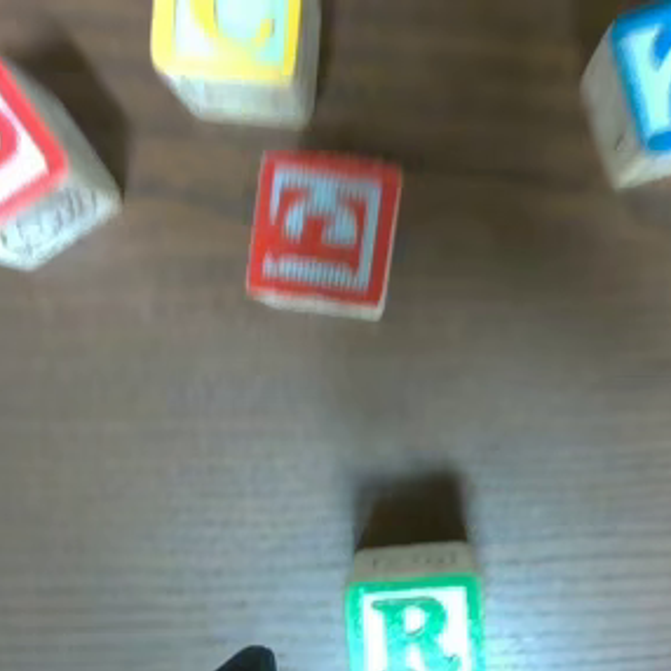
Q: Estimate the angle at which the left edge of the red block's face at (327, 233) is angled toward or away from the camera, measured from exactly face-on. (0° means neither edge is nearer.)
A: 6 degrees away
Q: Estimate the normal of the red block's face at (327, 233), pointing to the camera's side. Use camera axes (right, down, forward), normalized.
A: (-0.09, -0.04, -0.99)
